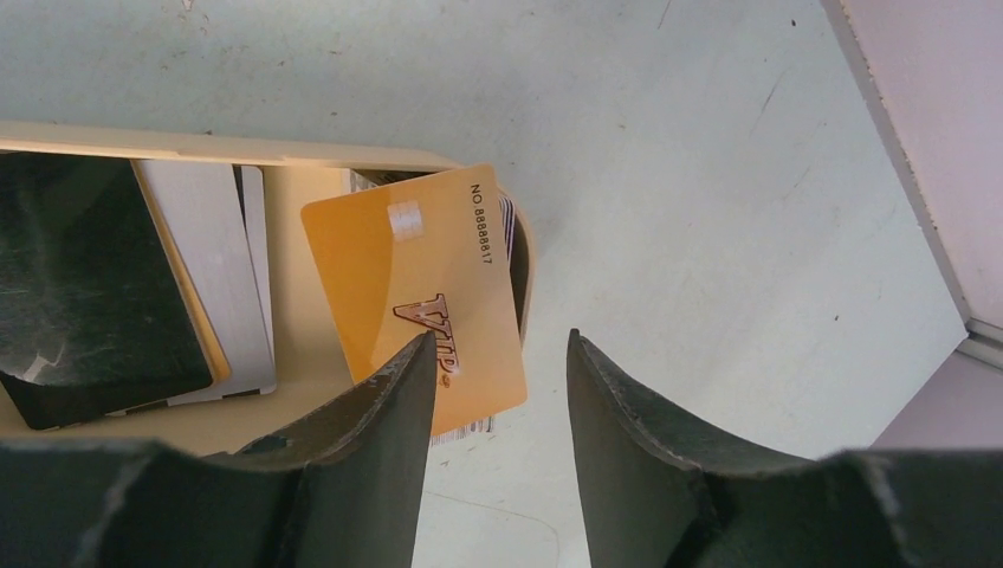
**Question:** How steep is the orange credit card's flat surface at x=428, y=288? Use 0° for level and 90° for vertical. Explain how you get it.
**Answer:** Normal (right, down, forward): x=0.31, y=0.35, z=-0.88
Up: x=0.38, y=0.38, z=-0.85
Result: 5°

